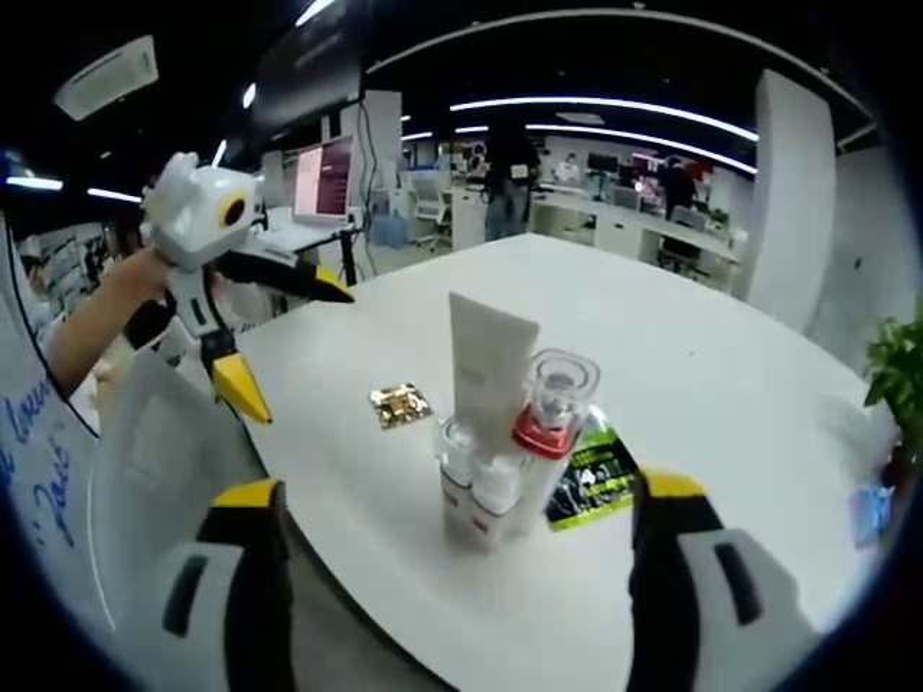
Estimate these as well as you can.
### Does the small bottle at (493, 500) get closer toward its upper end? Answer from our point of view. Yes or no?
yes

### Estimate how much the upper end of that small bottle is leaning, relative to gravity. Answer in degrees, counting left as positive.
0

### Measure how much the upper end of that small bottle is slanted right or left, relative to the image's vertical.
10 deg right

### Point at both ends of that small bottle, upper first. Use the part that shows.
(501, 451) and (484, 549)

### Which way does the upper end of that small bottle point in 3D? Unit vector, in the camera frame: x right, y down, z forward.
[0.01, -0.90, -0.44]

